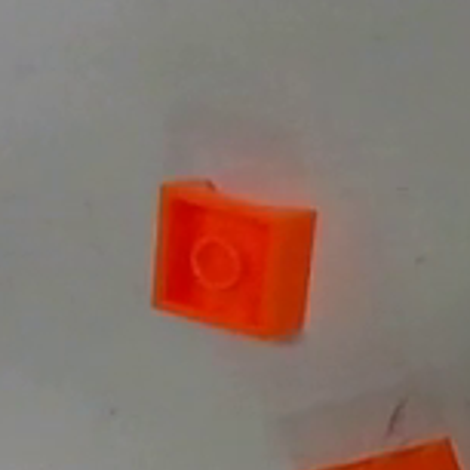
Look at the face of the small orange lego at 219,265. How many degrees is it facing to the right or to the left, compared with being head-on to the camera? 28 degrees left
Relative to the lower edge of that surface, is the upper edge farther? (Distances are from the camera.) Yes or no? no
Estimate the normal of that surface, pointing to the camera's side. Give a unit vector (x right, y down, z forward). [-0.45, 0.11, -0.88]
